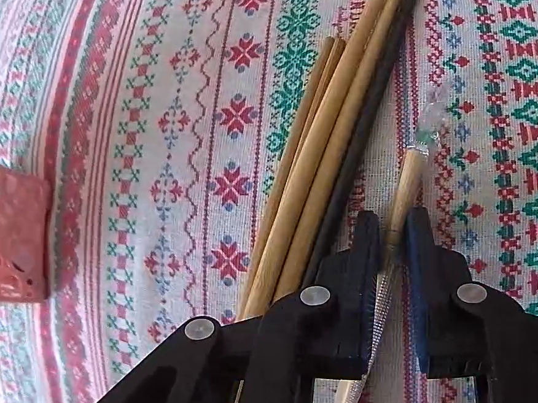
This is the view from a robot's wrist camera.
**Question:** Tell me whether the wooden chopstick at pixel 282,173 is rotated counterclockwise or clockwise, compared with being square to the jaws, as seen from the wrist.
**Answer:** Clockwise

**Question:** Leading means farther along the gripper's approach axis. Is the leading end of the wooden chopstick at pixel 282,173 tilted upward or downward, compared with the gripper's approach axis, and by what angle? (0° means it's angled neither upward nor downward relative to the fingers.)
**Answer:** 57° upward

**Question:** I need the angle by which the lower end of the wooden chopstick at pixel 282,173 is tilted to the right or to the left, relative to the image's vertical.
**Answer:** 19° to the left

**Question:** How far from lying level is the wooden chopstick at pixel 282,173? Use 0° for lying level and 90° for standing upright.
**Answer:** 2°

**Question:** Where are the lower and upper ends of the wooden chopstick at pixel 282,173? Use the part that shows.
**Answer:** 240,311 and 333,37

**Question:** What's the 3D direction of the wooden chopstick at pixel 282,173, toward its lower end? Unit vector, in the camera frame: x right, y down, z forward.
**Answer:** [-0.32, 0.95, -0.02]

